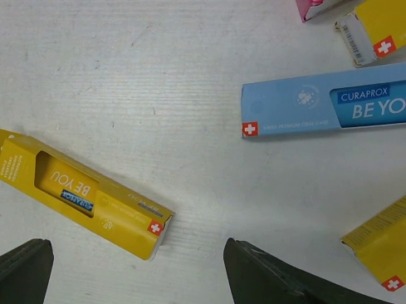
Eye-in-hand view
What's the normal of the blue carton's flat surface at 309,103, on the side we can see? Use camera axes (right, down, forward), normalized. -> x=-0.08, y=0.02, z=-1.00
